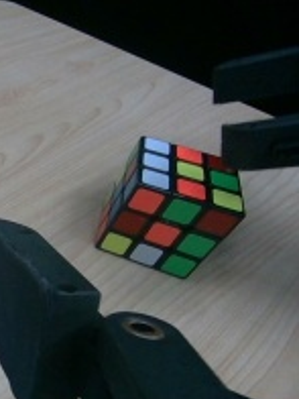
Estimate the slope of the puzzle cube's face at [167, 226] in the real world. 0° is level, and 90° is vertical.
90 degrees.
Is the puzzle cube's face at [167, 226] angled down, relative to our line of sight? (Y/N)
Y
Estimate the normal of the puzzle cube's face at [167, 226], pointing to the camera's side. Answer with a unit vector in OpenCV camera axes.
x=-0.01, y=0.60, z=-0.80
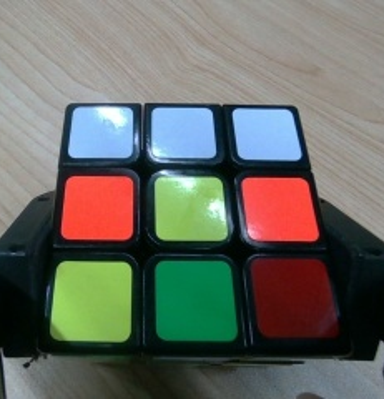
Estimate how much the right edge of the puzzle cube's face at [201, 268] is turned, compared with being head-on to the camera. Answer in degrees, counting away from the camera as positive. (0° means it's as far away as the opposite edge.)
12
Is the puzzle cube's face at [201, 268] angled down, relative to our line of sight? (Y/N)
N
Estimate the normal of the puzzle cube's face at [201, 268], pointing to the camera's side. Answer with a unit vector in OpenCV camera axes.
x=0.17, y=-0.40, z=-0.90
